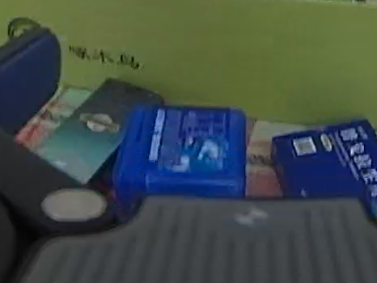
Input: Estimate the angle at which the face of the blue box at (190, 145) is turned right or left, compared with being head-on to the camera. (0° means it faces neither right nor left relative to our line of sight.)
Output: 2 deg left
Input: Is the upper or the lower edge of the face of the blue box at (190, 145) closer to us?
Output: lower
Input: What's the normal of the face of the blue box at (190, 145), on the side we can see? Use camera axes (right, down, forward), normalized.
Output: (-0.03, -0.69, -0.73)
